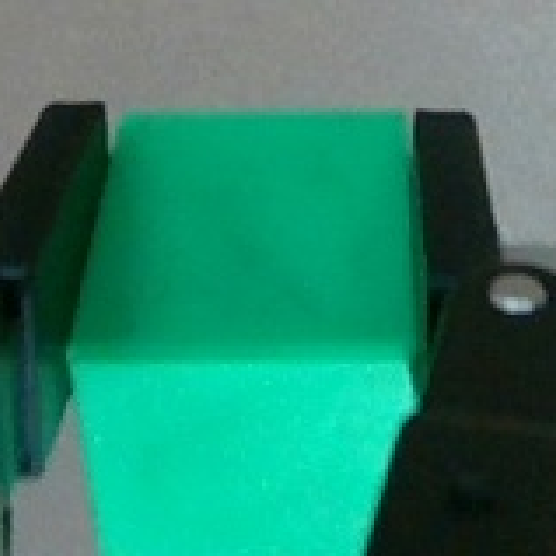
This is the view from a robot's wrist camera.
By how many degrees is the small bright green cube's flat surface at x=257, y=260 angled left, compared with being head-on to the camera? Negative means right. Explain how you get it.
Normal (right, down, forward): (-0.04, -0.67, -0.74)
Result: 4
